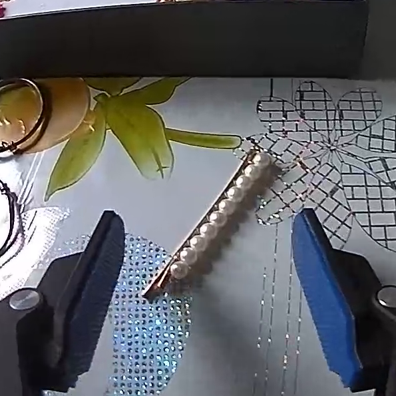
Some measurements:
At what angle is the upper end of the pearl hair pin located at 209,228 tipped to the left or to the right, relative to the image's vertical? 39° right.
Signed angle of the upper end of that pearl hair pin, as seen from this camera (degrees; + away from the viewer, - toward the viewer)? 16
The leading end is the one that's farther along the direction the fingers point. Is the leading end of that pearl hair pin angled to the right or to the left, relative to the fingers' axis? Right.
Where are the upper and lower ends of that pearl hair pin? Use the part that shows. 268,154 and 148,301
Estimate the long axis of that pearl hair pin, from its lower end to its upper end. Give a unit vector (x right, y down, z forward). [0.61, -0.73, 0.30]
